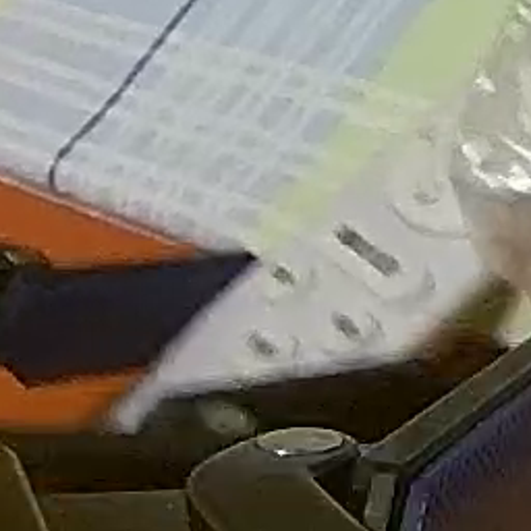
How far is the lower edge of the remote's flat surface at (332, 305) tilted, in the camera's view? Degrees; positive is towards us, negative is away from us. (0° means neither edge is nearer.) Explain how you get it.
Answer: Normal (right, down, forward): x=-0.32, y=-0.78, z=-0.53
Result: 54
